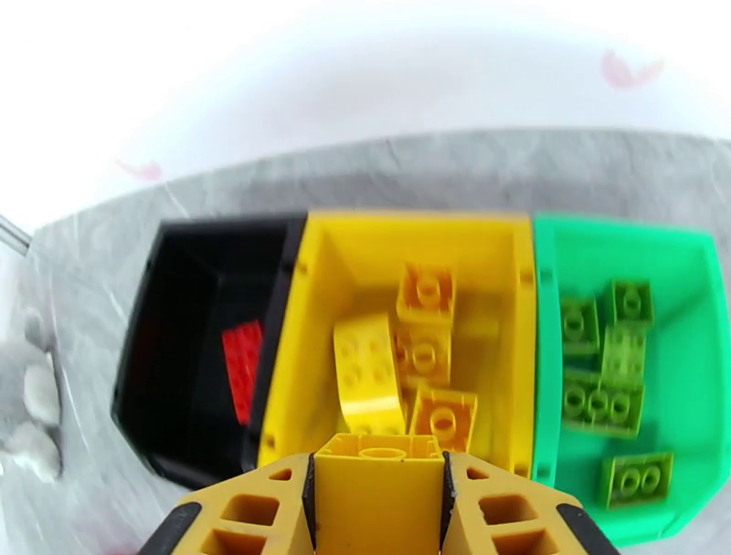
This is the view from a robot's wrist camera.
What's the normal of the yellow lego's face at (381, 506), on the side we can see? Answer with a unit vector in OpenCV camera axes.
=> x=-0.10, y=-0.21, z=-0.97
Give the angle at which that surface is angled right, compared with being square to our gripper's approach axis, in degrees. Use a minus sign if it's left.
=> -5
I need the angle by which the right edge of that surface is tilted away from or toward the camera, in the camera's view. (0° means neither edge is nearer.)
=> Toward by 4°.
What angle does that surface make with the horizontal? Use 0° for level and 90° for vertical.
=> 14°.
